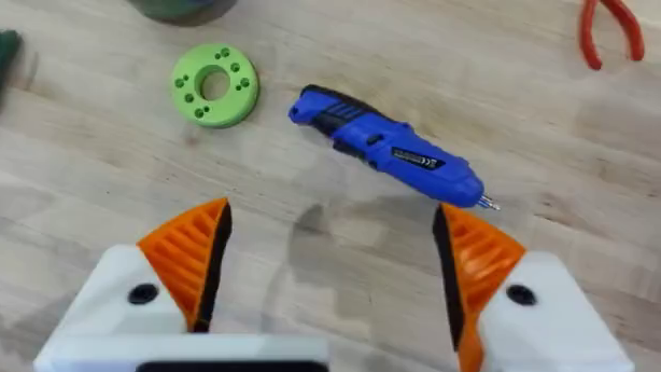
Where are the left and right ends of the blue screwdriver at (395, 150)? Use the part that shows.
(298, 95) and (499, 208)

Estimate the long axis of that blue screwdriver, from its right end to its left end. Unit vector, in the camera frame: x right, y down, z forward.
[-0.86, -0.50, 0.10]

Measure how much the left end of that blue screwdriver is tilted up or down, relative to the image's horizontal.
up by 29°

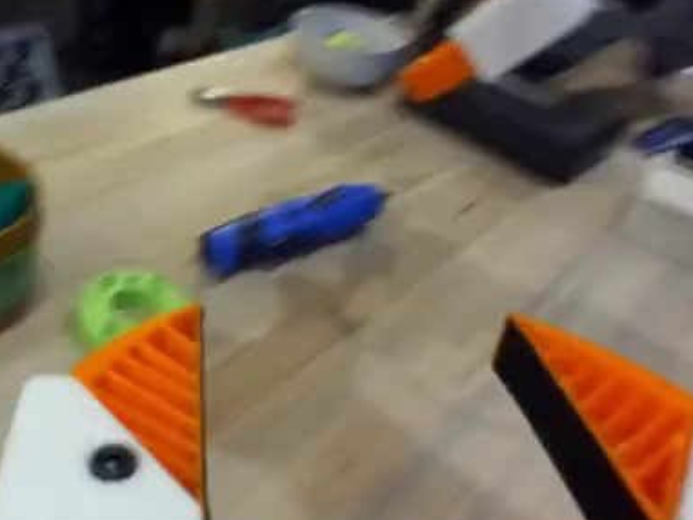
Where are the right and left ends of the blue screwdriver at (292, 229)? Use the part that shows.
(388, 197) and (201, 259)

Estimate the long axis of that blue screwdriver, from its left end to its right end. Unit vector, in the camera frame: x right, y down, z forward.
[0.74, -0.28, 0.61]

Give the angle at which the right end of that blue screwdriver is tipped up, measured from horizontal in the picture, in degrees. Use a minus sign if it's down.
18

